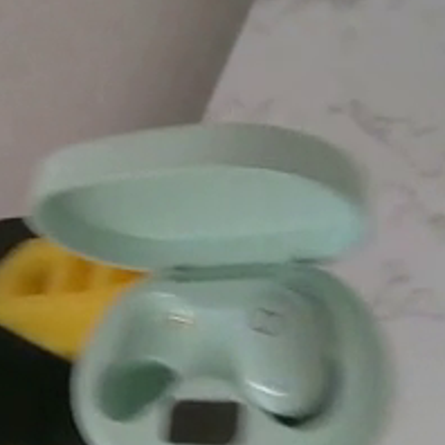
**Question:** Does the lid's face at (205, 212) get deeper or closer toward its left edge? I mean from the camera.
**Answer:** deeper

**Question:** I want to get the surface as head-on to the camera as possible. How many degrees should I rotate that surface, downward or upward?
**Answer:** turn it up by 66 degrees

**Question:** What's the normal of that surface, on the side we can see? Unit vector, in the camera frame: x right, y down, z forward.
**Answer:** (-0.13, 0.91, -0.40)

